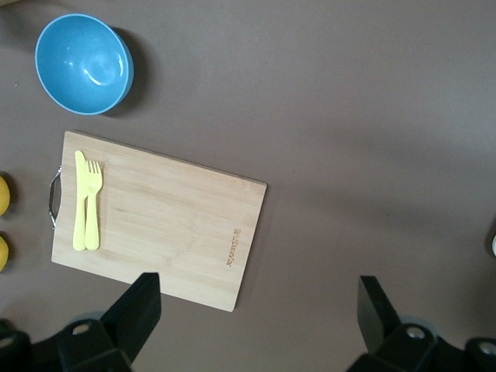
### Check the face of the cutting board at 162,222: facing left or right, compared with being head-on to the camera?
Left.

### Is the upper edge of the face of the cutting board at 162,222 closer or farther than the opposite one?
Closer.

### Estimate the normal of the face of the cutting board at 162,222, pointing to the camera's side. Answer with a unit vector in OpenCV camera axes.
[-0.15, 0.28, -0.95]

